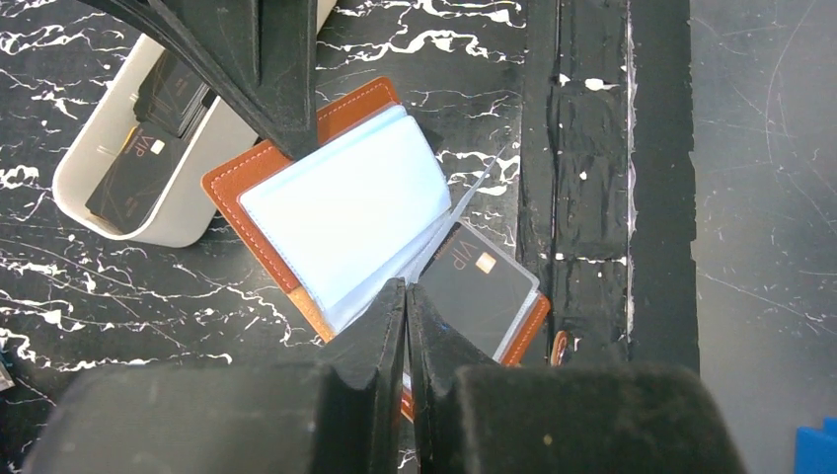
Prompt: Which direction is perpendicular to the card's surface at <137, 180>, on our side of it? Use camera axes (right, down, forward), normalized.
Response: [-0.05, -0.17, -0.98]

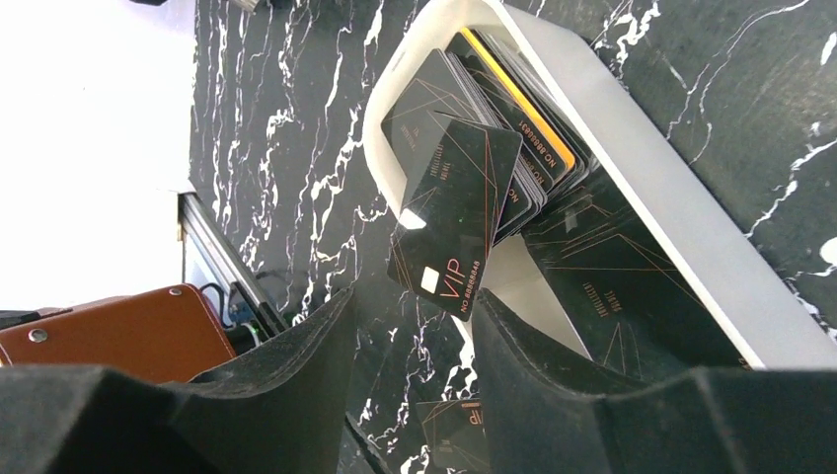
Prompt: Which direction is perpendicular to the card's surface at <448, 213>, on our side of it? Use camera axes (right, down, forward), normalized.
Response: [-0.64, 0.07, -0.77]

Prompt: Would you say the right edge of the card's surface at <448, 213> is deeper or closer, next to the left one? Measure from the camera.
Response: closer

